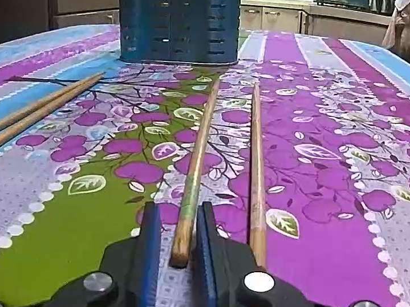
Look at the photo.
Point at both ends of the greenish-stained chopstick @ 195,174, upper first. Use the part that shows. 214,80 and 175,267
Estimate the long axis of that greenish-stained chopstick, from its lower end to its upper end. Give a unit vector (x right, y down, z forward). [0.08, -0.44, 0.90]
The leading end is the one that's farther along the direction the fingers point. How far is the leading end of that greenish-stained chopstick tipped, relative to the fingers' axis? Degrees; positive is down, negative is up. -8
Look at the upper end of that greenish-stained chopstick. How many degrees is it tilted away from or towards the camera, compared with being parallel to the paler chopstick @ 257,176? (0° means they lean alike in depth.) 0 degrees
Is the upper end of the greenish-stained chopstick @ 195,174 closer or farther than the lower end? Farther
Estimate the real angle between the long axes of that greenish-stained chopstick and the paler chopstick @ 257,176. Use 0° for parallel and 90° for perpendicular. 3 degrees
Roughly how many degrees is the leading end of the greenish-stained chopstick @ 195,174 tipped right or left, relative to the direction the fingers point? 8 degrees right
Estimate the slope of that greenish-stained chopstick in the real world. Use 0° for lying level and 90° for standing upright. 0 degrees
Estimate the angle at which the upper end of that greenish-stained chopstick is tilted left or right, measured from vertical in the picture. 12 degrees right
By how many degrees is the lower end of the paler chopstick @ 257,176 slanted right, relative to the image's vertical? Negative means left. 0
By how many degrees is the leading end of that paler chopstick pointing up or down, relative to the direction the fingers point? 8 degrees up
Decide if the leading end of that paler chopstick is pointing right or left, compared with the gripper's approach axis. Right
